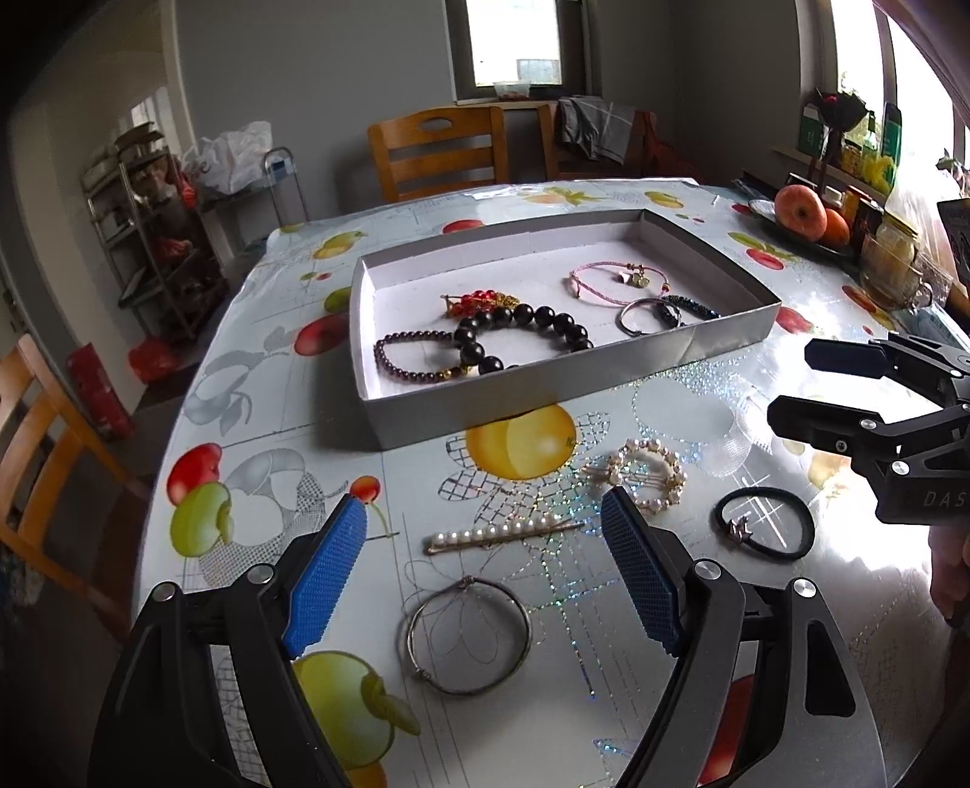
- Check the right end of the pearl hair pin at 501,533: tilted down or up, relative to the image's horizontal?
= Up
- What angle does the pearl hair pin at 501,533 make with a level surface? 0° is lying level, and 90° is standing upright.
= 0 deg
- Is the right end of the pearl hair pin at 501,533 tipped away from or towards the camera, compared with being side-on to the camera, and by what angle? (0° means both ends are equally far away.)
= 2 deg away
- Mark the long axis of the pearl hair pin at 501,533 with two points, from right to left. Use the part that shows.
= 580,516 and 422,545
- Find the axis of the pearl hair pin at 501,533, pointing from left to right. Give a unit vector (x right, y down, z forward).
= [0.98, -0.17, 0.05]
